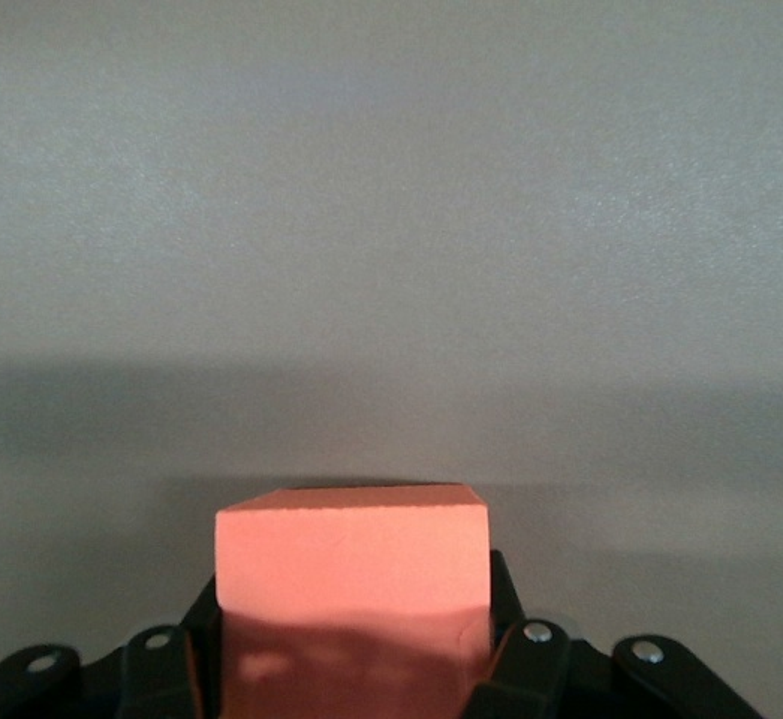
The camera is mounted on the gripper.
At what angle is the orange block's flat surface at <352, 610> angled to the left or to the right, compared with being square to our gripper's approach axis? 2 degrees left.
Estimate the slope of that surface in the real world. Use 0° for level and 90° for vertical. 8 degrees.
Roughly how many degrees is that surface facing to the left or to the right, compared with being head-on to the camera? 6 degrees left.
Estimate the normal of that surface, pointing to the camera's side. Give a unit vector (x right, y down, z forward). x=-0.04, y=-0.05, z=-1.00
